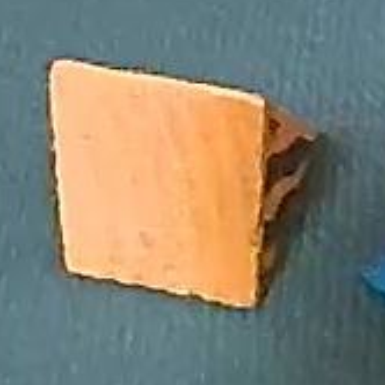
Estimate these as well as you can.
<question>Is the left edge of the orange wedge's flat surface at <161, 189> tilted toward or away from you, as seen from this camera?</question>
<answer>Away</answer>
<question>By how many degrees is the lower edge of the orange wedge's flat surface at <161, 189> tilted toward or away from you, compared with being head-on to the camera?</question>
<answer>44 degrees away</answer>
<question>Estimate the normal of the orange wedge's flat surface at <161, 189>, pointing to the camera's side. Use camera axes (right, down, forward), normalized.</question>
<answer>(-0.27, 0.66, -0.70)</answer>
